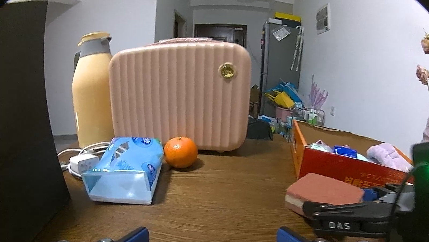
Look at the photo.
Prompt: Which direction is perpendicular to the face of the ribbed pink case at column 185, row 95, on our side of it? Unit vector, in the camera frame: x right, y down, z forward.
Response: (-0.06, 0.23, -0.97)

